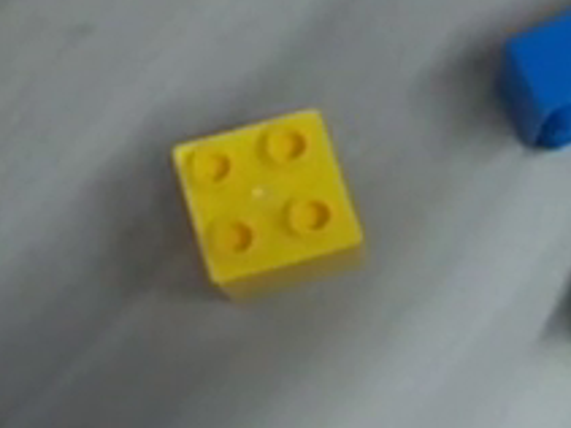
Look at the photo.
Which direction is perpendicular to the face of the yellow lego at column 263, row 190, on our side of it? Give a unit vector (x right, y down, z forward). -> (-0.08, -0.15, -0.99)
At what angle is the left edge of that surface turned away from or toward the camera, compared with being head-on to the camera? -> 6° away
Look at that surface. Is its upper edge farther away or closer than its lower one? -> farther away
